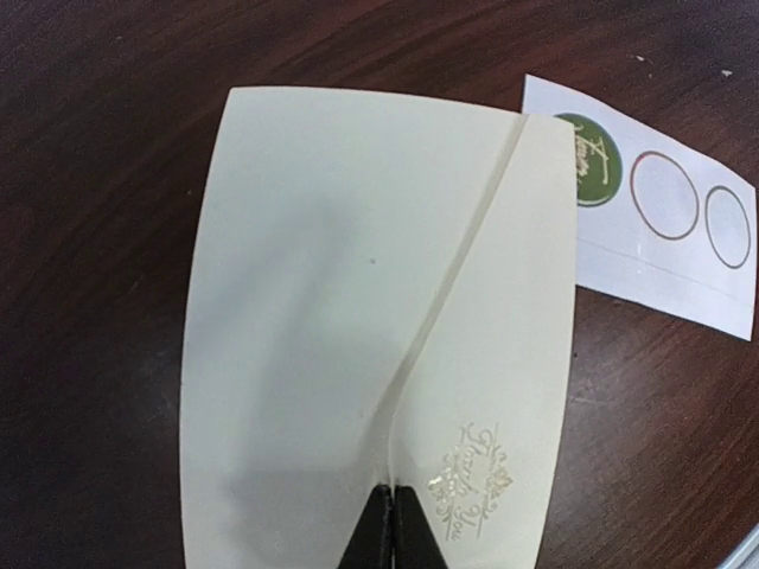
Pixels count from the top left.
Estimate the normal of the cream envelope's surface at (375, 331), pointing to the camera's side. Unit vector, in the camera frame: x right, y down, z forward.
x=0.00, y=-0.12, z=-0.99
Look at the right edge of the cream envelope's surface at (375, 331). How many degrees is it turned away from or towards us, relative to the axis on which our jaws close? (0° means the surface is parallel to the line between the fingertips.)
Away from us by 2°
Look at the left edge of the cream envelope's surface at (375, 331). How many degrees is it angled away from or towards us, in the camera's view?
0°
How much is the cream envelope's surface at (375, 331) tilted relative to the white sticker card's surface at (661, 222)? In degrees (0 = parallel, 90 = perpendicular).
1°
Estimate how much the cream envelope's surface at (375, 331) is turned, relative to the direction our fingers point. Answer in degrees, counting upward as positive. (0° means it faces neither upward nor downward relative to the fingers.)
29
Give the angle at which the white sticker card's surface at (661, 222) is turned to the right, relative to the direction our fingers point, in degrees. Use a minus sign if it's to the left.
3
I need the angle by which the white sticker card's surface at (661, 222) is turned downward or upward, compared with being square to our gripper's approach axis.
Upward by 29°
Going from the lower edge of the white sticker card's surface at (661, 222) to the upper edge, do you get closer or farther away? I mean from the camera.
Farther away
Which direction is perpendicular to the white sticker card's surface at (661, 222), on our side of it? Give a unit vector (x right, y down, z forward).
x=0.01, y=-0.11, z=-0.99
